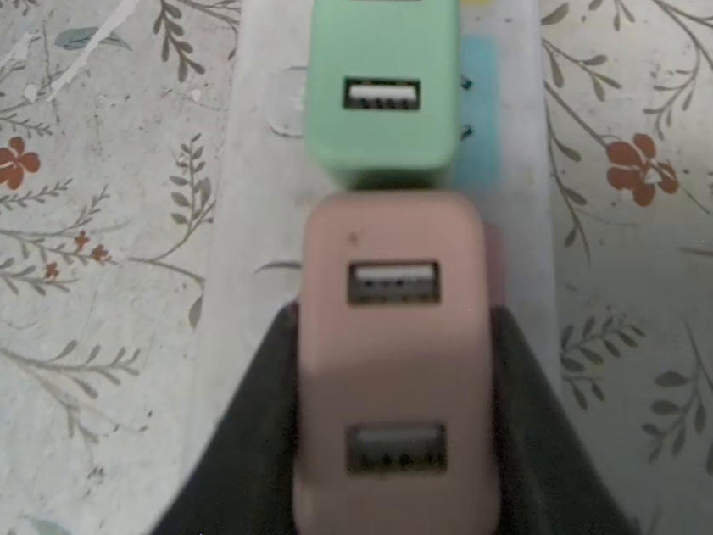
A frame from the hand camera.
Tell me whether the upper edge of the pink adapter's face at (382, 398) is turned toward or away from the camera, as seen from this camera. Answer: toward
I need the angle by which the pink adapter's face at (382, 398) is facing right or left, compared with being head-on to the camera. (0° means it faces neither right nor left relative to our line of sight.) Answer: left by 2°
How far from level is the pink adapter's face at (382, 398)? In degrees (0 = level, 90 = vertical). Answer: 8°
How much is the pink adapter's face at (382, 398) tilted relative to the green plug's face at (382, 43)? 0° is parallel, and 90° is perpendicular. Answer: 13°
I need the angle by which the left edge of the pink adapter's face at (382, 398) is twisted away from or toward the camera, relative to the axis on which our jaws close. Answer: away by 1°
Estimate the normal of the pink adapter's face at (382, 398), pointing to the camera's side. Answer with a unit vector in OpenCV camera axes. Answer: [-0.07, 0.16, -0.98]
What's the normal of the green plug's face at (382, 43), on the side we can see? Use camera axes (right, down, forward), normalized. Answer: [-0.08, -0.06, -1.00]
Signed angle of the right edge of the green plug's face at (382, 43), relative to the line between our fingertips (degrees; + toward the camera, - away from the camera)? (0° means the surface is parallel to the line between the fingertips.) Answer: 1
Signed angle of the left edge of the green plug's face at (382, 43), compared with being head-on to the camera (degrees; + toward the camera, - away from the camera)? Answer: -2
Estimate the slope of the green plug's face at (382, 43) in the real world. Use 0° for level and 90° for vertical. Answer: 5°
